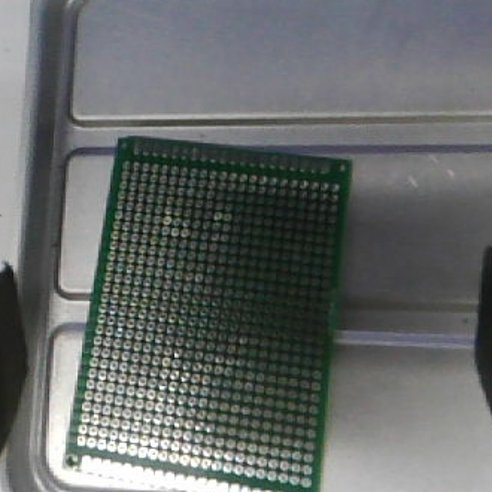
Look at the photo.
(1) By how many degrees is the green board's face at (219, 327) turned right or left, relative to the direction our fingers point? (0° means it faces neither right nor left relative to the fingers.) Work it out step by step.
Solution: Normal (right, down, forward): x=-0.16, y=-0.04, z=-0.99
Fingers: x=-0.01, y=-0.51, z=0.86
Result: 11 deg left
